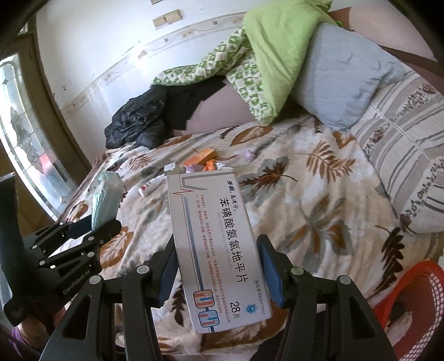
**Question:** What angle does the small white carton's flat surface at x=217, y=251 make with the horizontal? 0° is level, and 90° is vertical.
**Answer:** 36 deg

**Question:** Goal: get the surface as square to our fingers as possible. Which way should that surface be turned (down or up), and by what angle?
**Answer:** turn it down by 41 deg

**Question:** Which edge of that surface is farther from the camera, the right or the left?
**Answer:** the right edge

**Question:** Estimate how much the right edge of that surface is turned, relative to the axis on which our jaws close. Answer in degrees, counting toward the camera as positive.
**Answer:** -11

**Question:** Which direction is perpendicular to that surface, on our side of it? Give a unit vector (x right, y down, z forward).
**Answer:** (0.21, -0.49, -0.84)

